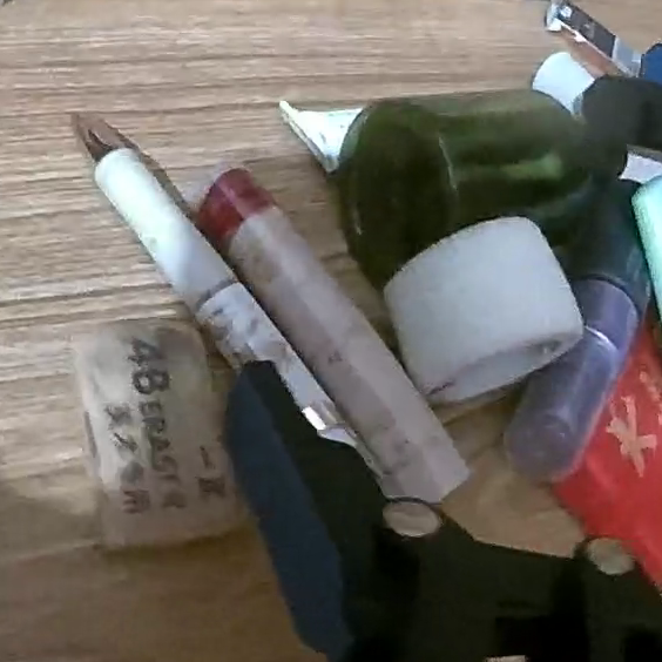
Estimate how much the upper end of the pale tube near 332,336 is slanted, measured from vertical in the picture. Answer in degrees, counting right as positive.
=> -36
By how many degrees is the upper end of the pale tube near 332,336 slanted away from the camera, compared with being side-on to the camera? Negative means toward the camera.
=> 8
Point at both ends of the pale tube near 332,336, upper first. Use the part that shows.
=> 213,178 and 444,497
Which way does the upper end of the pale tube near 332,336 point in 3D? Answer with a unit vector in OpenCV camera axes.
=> [-0.60, -0.79, 0.13]
